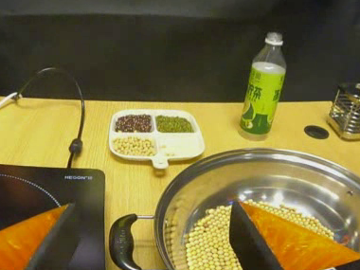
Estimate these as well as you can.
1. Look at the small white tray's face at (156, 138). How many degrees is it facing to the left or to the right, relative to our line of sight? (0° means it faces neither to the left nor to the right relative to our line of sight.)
5° right.
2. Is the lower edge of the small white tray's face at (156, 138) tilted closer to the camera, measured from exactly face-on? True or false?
True.
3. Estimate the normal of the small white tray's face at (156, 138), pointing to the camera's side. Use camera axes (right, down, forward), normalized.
x=0.09, y=-0.82, z=-0.57
